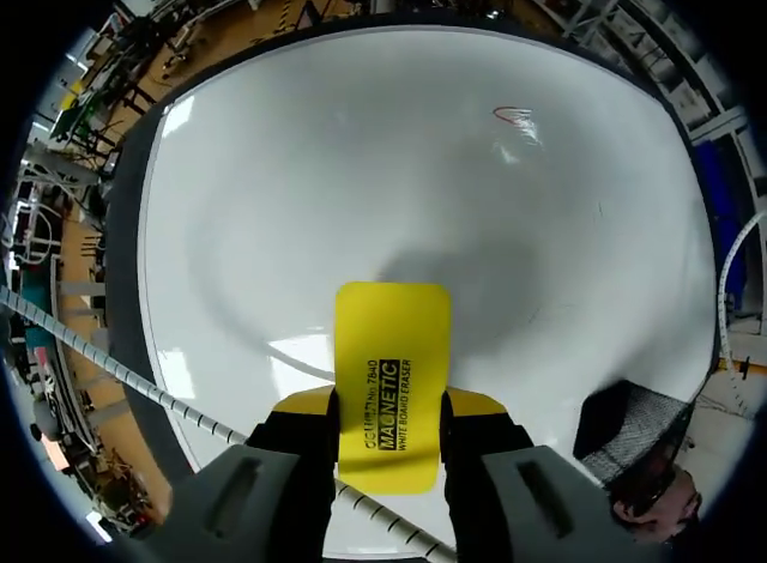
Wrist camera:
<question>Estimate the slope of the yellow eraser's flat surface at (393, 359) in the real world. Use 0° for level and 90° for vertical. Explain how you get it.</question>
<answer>Normal (right, down, forward): [0.01, -0.17, -0.99]
Up: [-0.04, -0.03, -1.00]
Result: 8°</answer>
